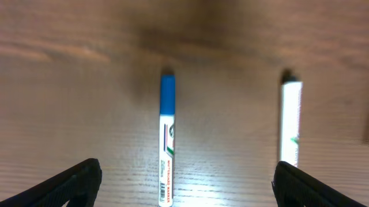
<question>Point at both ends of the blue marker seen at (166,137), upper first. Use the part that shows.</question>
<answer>(168,74) and (164,206)</answer>
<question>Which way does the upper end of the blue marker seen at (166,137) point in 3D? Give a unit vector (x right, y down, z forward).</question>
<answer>[0.03, -1.00, -0.06]</answer>
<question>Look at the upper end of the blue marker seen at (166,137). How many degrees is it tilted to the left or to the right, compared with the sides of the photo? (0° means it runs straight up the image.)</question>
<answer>1 degree to the right</answer>
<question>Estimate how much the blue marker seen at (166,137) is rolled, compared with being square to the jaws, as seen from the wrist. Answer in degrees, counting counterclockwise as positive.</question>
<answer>-1</answer>
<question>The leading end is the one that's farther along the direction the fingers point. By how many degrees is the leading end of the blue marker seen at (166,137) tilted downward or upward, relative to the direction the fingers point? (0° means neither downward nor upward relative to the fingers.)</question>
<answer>67 degrees upward</answer>
